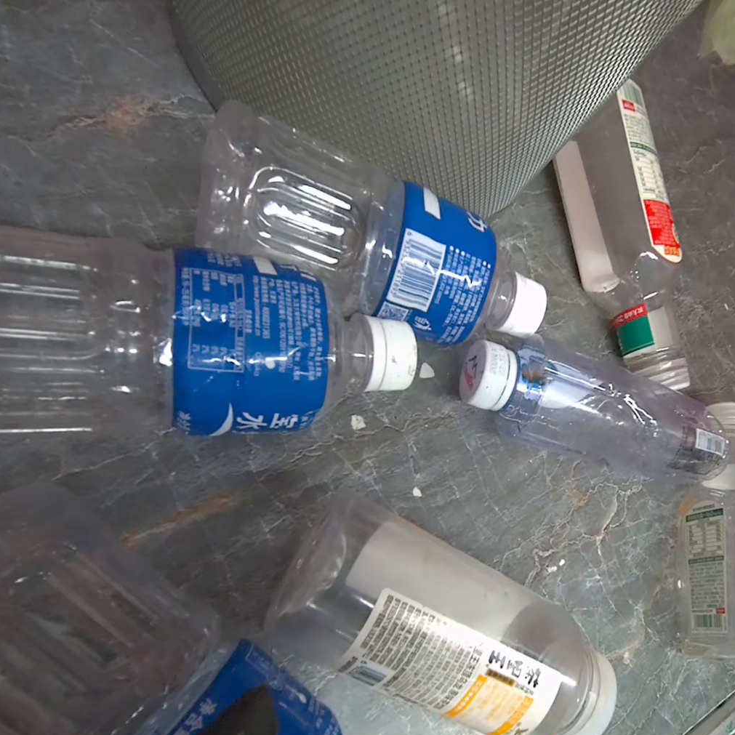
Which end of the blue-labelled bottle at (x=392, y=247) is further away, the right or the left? the right end
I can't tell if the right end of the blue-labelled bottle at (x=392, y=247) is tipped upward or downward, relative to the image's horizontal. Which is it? downward
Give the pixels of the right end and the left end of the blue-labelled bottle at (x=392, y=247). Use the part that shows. (x=539, y=324) and (x=204, y=150)
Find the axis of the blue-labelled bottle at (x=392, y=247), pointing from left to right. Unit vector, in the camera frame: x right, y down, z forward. [0.92, 0.31, 0.24]
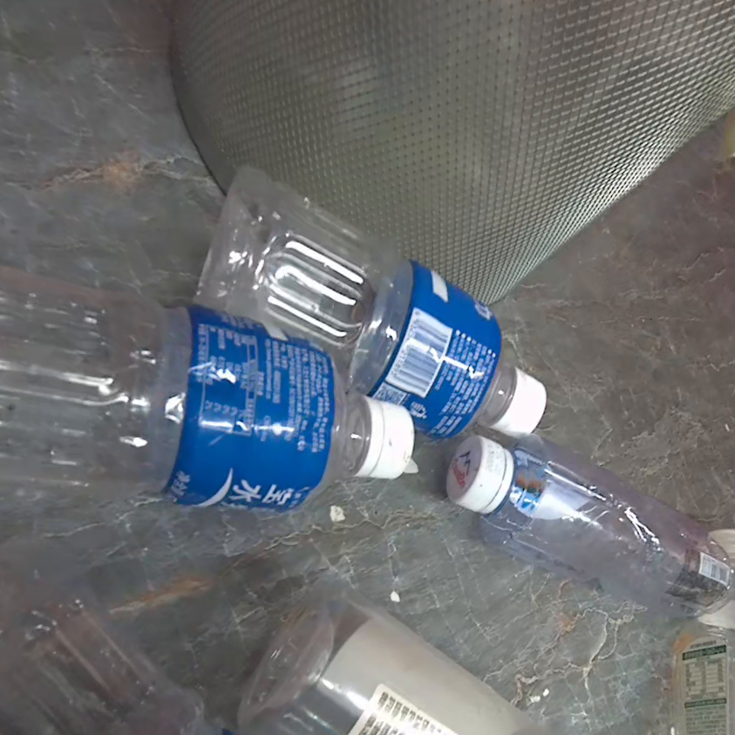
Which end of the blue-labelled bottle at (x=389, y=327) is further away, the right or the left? the right end
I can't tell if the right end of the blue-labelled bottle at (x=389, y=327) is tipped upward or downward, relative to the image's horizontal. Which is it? downward
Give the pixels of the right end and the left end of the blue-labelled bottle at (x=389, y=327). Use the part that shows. (x=535, y=426) and (x=218, y=212)
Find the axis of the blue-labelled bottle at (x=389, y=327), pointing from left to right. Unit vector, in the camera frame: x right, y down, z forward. [0.84, 0.47, 0.28]
